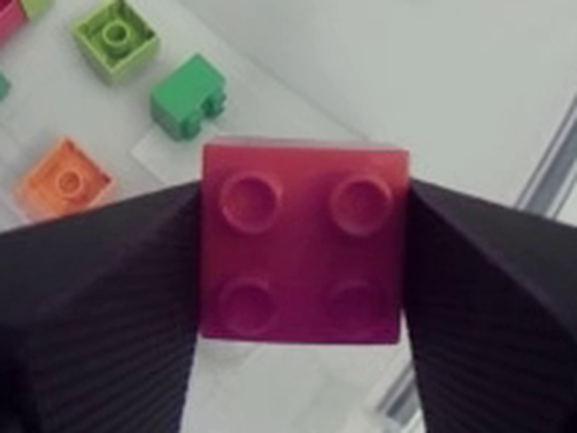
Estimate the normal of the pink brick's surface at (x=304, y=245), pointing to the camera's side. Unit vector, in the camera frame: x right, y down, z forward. x=-0.03, y=0.21, z=-0.98
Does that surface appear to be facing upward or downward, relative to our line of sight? Down.
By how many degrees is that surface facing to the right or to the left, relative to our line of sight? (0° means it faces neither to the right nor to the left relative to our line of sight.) 0°.
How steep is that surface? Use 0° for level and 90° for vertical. 27°.
